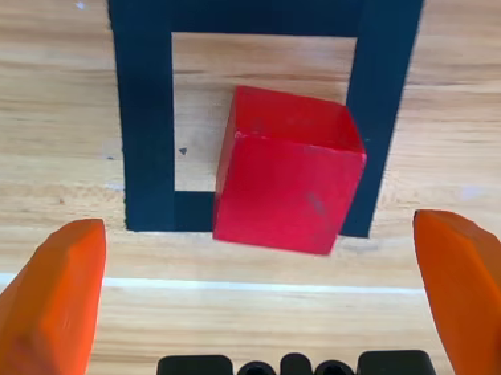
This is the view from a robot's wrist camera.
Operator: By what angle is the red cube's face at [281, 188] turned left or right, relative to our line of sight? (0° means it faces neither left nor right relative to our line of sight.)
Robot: 6° right
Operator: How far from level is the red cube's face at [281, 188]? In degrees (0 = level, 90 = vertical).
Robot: 1°
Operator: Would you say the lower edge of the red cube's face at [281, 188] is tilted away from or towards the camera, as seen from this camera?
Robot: Away
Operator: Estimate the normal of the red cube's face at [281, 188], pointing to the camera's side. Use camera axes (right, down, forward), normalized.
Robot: x=0.04, y=0.53, z=-0.85
